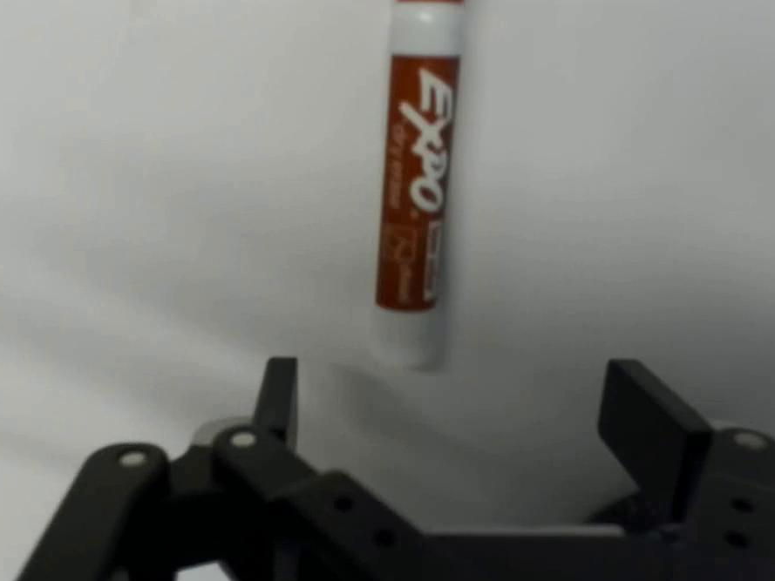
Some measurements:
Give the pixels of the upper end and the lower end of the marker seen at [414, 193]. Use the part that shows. [426, 0] and [404, 366]
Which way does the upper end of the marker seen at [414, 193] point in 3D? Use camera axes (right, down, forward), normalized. (0.04, -0.94, -0.34)
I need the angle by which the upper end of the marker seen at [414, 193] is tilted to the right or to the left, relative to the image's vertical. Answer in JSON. {"direction": "right", "degrees": 3}
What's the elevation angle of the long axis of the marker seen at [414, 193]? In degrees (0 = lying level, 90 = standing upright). 4°
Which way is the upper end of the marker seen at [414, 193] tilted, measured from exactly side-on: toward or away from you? toward
